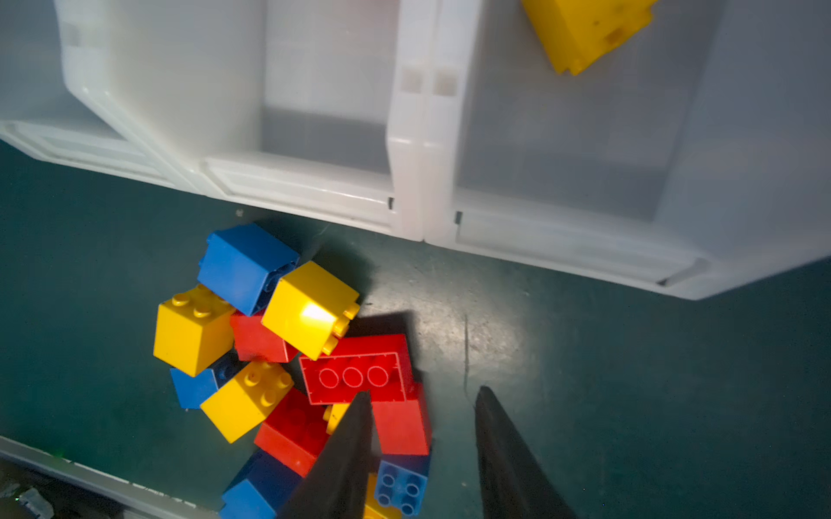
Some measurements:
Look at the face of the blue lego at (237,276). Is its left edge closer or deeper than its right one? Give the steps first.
Normal (right, down, forward): [-0.19, 0.26, -0.95]
Result: deeper
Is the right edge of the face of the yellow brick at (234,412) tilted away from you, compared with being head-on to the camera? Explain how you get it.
Normal (right, down, forward): [-0.16, 0.27, -0.95]
Result: no
